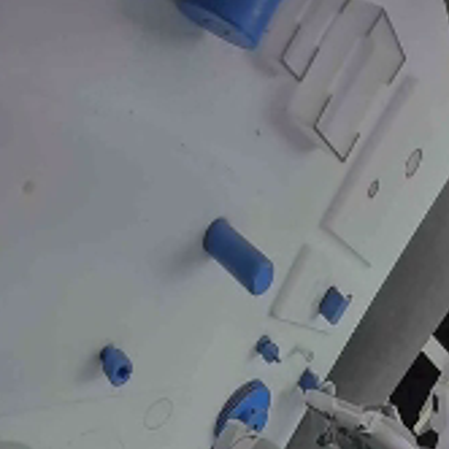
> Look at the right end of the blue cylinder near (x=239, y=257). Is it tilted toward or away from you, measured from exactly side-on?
Toward
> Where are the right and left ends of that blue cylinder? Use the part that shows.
(x=269, y=285) and (x=207, y=229)
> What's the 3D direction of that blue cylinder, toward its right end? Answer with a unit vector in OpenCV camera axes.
x=0.63, y=0.44, z=-0.64
